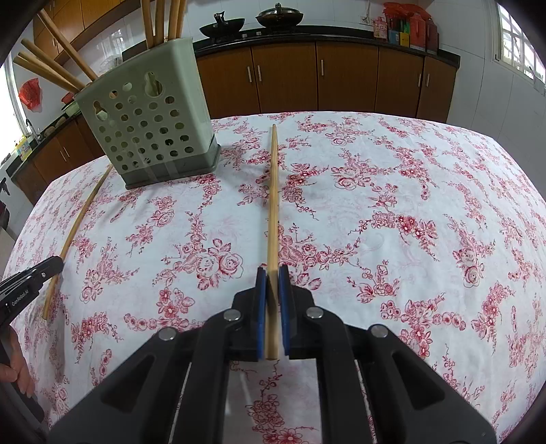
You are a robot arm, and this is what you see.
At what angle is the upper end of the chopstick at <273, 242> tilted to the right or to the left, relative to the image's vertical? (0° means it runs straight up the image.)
1° right
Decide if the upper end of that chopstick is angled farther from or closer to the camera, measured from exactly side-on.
Farther
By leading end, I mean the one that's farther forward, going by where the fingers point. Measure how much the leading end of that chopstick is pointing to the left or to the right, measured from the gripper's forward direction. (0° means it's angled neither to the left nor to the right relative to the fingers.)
1° right
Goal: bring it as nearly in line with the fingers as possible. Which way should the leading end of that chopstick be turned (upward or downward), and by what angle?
Turn it 37° down
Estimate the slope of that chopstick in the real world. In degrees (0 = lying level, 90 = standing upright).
1°
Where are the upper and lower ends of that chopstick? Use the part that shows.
<274, 124> and <271, 359>
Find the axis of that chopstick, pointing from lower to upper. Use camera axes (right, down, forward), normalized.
(0.01, -0.78, 0.62)
